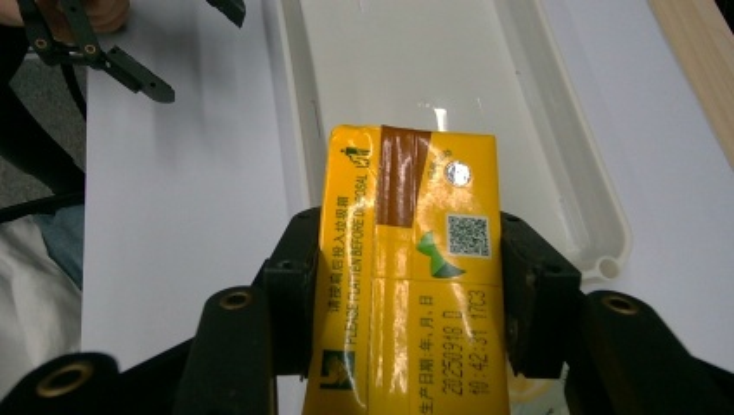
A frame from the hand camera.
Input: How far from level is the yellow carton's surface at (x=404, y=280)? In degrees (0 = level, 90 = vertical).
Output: 1 degree
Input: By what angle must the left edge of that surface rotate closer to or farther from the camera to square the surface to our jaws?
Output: 0 degrees
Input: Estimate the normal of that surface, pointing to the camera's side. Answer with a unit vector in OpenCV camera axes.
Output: [0.01, -0.32, -0.95]
